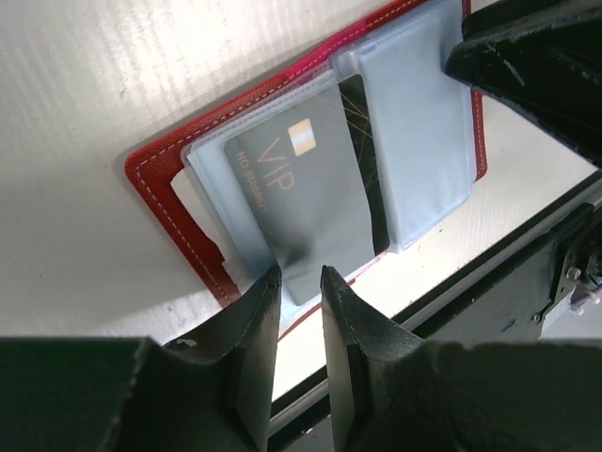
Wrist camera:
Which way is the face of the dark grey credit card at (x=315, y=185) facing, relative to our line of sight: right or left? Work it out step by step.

Normal (right, down, forward): [0.51, 0.36, -0.78]
Result: right

